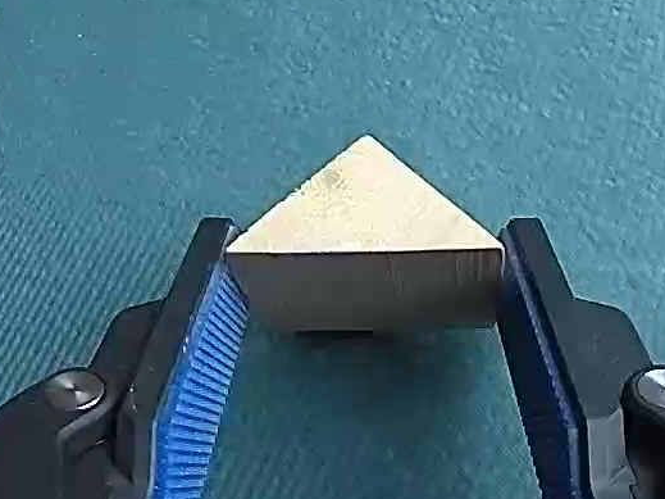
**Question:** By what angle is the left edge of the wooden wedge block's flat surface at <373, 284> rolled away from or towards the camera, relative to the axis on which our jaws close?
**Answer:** 3 degrees away

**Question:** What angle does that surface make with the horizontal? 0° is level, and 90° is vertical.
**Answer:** 82 degrees

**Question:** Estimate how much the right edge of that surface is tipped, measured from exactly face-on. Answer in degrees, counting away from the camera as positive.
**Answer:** -8

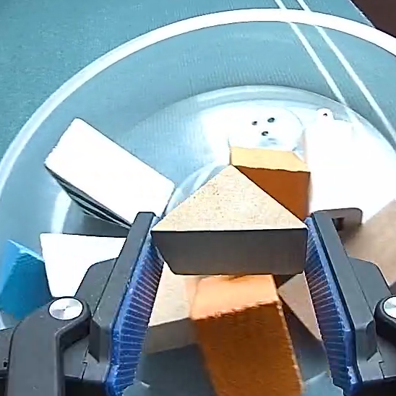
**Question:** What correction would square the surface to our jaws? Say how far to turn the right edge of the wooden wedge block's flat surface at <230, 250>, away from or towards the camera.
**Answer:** 0 degrees

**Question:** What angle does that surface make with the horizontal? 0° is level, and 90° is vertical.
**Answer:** 83 degrees

